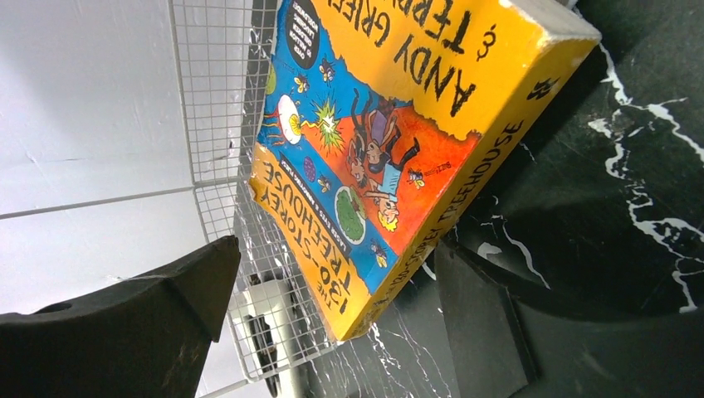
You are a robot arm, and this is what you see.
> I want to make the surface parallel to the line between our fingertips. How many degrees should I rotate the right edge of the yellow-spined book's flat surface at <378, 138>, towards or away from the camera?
Turn it 57° away from the camera
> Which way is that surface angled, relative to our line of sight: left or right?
Left
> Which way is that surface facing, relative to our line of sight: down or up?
Down
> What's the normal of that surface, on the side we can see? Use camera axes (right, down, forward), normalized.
[-0.83, 0.19, -0.53]
